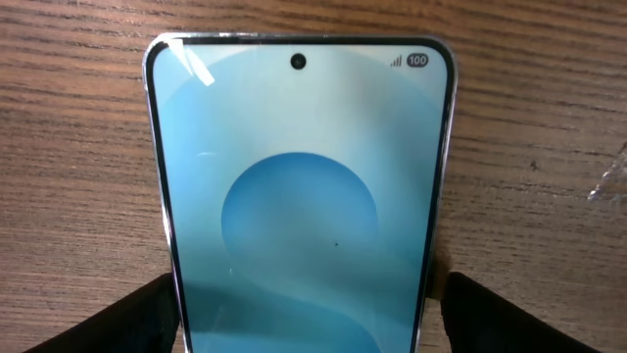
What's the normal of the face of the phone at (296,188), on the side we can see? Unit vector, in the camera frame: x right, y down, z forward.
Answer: [0.01, 0.29, -0.96]
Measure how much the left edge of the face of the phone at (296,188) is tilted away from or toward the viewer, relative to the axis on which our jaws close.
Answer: 1° toward
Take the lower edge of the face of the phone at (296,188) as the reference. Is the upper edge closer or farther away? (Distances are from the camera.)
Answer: Closer
